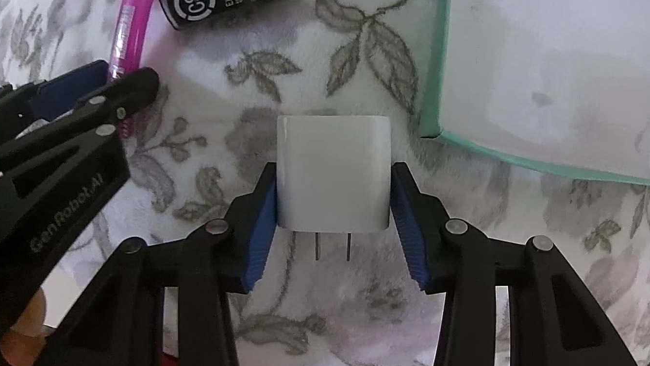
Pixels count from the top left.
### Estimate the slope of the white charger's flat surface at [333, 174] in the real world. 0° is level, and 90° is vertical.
3°.

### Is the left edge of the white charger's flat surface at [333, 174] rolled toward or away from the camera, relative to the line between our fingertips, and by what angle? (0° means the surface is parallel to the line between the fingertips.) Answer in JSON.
{"direction": "away", "degrees": 2}

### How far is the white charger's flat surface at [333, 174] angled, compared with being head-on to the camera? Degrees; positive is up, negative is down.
-7

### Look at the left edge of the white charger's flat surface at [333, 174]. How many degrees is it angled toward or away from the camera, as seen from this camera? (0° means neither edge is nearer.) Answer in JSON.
{"direction": "away", "degrees": 2}

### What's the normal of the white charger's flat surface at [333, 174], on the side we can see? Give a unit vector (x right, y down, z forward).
(-0.05, 0.15, -0.99)

